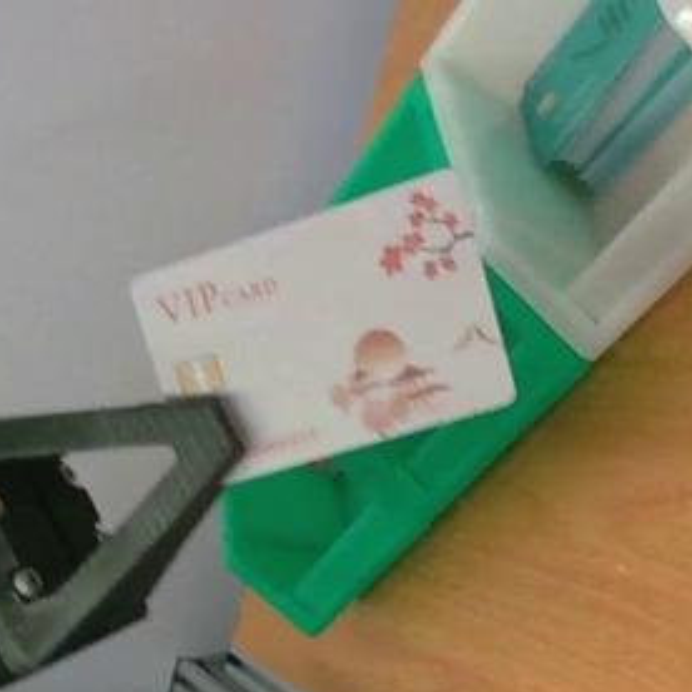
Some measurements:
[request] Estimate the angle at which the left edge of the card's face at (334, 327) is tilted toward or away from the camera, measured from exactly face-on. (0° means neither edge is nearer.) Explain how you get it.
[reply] Normal (right, down, forward): (-0.28, -0.06, -0.96)
Result: 17 degrees away.
